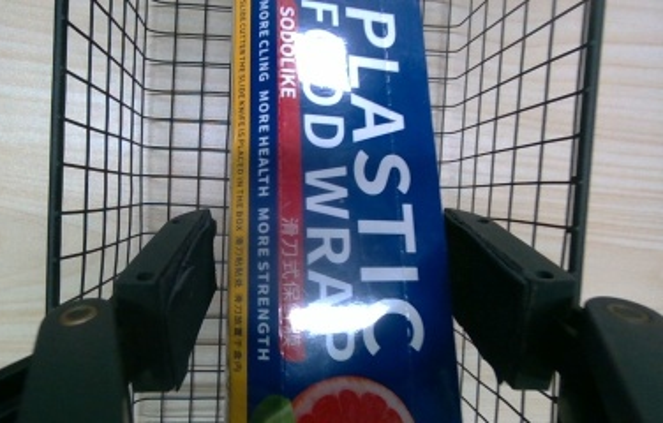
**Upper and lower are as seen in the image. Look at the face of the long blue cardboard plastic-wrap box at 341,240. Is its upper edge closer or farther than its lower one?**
farther

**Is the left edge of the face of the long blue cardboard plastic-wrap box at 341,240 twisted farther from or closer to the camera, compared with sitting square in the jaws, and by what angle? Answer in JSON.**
{"direction": "closer", "degrees": 10}

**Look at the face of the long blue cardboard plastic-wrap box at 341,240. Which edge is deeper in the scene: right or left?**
right

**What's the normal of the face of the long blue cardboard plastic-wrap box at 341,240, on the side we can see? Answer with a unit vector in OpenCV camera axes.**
(0.28, -0.21, -0.94)

